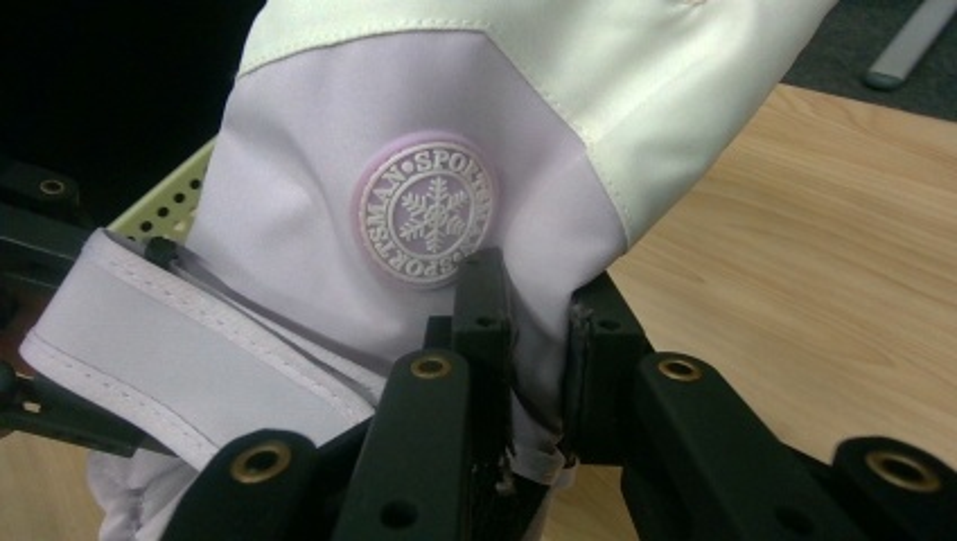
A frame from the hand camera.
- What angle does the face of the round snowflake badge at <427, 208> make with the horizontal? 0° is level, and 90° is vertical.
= 59 degrees
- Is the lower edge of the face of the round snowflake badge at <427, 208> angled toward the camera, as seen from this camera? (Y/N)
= N
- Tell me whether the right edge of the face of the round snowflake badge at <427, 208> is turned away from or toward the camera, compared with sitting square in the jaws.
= Away
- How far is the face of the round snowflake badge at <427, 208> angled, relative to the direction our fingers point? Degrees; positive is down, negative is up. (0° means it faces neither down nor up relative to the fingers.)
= 3
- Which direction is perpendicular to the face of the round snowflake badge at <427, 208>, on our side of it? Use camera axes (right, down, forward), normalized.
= x=0.21, y=0.35, z=-0.91
